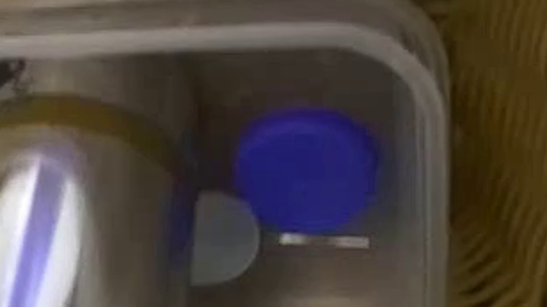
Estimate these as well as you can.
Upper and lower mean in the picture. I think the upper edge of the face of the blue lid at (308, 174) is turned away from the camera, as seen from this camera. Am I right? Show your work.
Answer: Normal (right, down, forward): (-0.21, 0.35, -0.91)
Result: no
